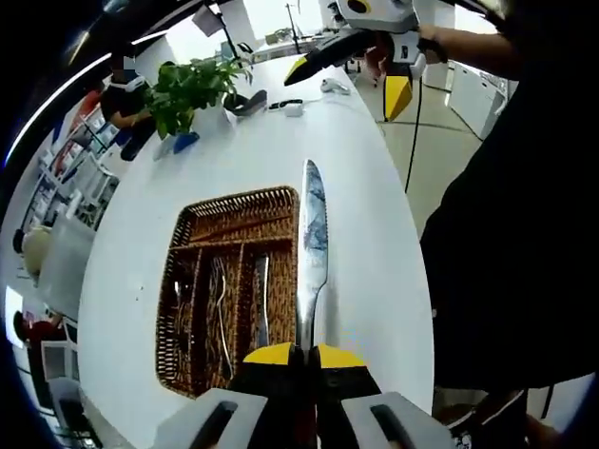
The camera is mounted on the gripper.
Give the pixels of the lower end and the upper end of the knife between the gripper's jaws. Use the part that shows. 303,359 and 316,159
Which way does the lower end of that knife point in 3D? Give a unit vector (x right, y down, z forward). x=-0.08, y=0.91, z=-0.40
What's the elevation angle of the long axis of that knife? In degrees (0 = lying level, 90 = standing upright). 6°
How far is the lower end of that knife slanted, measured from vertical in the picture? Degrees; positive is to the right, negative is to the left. -4
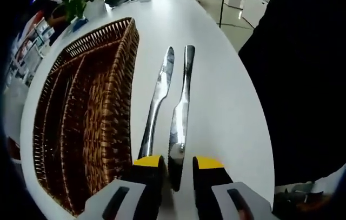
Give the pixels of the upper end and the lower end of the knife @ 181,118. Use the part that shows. 190,45 and 171,190
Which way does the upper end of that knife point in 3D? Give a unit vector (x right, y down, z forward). x=0.15, y=-0.93, z=0.33
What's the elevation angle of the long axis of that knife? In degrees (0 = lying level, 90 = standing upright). 0°
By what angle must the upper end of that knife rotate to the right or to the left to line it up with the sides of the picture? turn it left by 8°
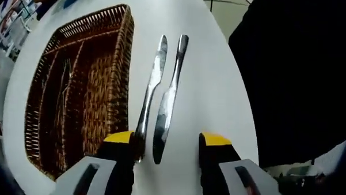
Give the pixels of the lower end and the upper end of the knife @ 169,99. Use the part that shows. 152,163 and 185,35
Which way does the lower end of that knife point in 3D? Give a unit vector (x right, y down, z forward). x=-0.23, y=0.93, z=-0.28
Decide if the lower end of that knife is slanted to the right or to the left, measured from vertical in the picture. left
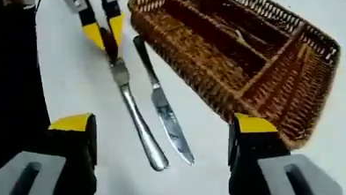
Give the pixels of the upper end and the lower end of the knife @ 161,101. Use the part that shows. 137,36 and 188,165
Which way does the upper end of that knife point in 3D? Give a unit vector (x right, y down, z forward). x=-0.35, y=-0.81, z=0.48
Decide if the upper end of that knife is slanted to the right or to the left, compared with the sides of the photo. left
